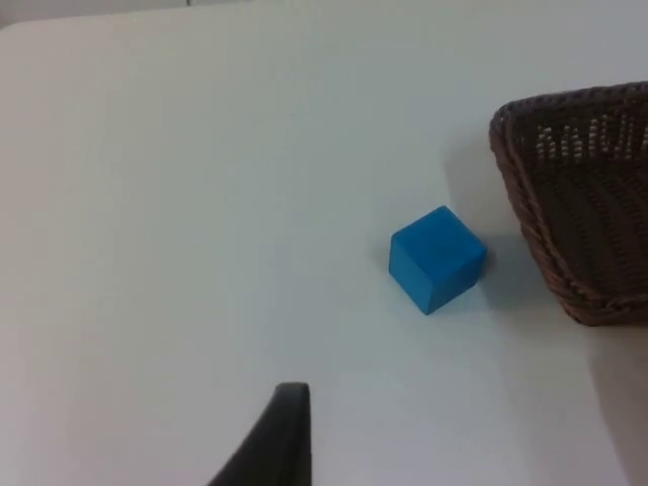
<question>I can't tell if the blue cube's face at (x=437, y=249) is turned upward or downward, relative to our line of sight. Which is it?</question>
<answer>Up.</answer>
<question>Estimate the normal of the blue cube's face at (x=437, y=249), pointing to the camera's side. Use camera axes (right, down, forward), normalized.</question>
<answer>(-0.04, -0.56, -0.83)</answer>
